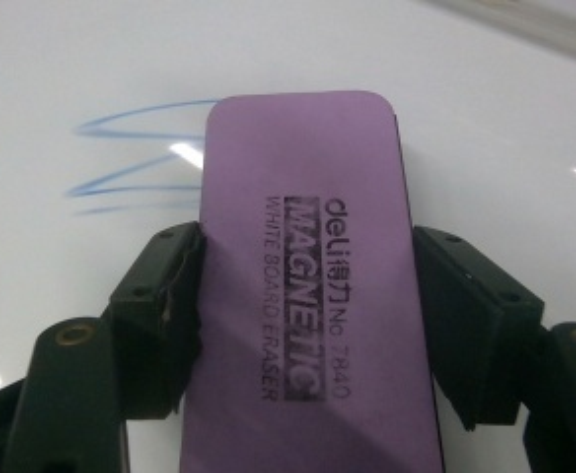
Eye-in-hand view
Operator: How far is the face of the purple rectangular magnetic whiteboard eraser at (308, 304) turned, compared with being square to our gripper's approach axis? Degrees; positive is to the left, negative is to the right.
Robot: 7
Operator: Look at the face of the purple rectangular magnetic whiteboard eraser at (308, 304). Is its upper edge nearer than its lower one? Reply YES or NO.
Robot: NO
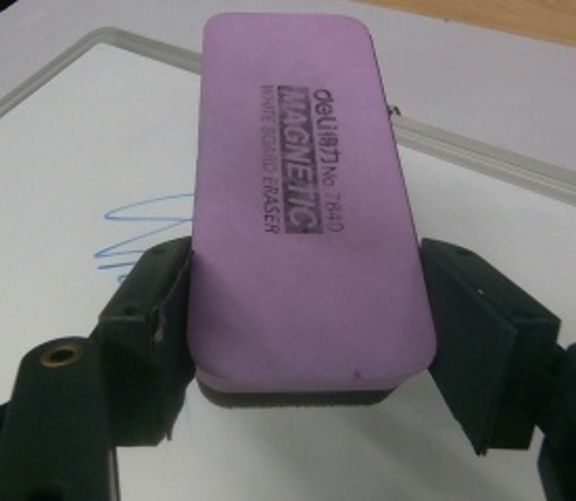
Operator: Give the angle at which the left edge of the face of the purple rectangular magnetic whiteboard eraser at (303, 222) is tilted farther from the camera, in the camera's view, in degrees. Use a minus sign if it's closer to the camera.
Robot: -8
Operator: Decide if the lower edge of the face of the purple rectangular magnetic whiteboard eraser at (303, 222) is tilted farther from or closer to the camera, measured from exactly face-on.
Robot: Closer
